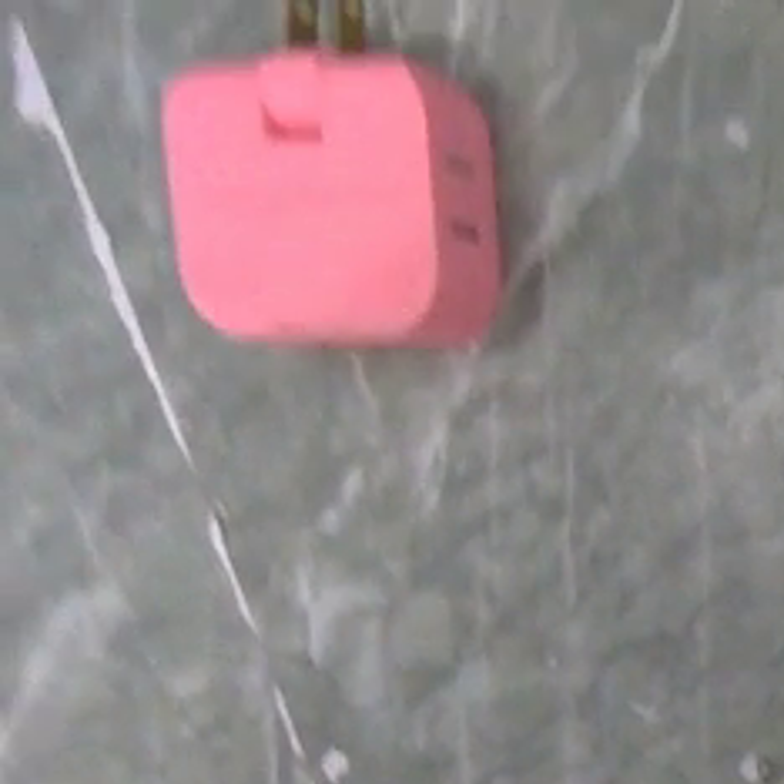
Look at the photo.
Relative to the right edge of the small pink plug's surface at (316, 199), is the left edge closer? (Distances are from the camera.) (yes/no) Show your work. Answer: Normal (right, down, forward): (-0.72, -0.05, -0.69)
Result: No
